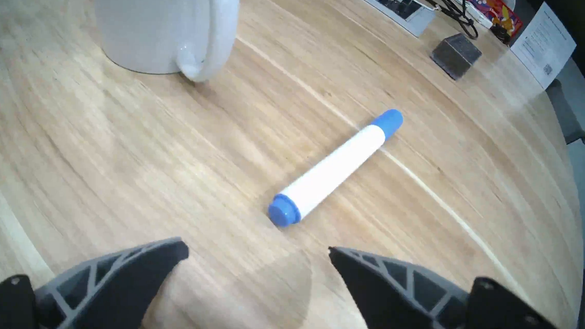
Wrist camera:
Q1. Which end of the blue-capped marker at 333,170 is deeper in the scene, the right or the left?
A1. right

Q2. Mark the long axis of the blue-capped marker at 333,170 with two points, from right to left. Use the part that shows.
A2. 400,112 and 272,221

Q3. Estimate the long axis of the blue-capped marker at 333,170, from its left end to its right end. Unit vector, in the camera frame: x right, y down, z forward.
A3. (0.64, -0.46, 0.61)

